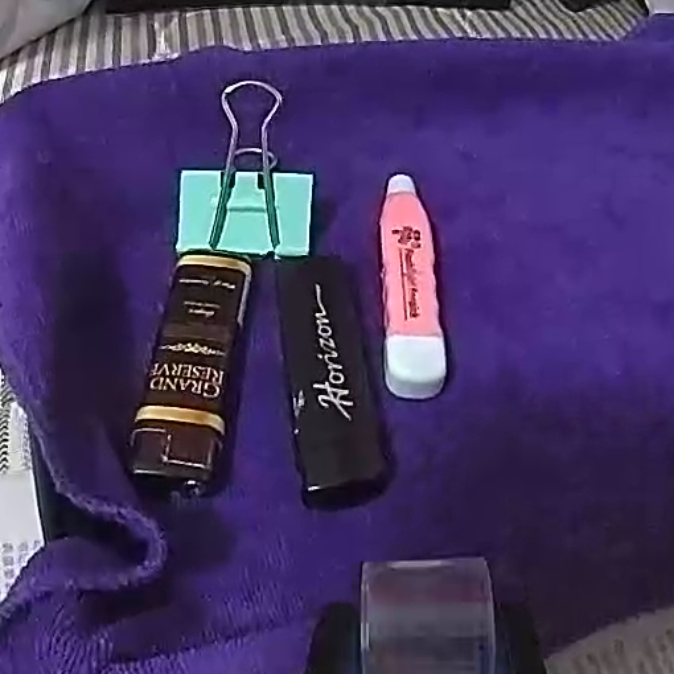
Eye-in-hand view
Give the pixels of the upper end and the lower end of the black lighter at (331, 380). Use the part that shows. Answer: (313, 255) and (351, 504)
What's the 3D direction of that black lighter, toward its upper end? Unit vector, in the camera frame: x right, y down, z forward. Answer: (-0.12, -0.76, 0.64)
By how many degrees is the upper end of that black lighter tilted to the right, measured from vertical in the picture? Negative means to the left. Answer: -9
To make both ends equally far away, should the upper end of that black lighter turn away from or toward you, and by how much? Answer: turn it 38 deg toward me
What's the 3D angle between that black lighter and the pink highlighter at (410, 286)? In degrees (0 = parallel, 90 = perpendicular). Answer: 7 deg
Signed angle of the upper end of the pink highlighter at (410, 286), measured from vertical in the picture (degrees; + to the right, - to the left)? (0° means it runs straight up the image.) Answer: -5
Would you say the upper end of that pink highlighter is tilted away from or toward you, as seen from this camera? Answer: away
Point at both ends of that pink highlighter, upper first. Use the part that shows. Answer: (401, 173) and (419, 400)
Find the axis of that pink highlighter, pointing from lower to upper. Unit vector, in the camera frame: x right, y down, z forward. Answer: (0.00, -0.76, 0.65)
